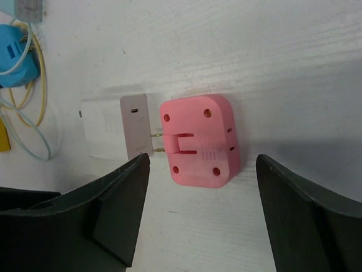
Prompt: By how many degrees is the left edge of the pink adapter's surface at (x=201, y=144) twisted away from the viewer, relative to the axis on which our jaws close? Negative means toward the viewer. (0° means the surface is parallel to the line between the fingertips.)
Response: 32

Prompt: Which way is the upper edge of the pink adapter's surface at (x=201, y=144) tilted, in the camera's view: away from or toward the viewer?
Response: toward

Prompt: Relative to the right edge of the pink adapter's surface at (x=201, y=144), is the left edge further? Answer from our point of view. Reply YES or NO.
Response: YES

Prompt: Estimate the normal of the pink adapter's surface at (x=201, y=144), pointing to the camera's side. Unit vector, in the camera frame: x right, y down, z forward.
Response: [-0.61, 0.22, -0.76]

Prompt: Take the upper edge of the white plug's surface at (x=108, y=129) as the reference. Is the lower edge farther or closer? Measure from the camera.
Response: farther

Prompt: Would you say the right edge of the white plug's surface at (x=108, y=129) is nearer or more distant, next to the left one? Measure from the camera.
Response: nearer

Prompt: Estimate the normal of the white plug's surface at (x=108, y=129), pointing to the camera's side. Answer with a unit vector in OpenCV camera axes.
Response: [-0.61, 0.21, -0.76]

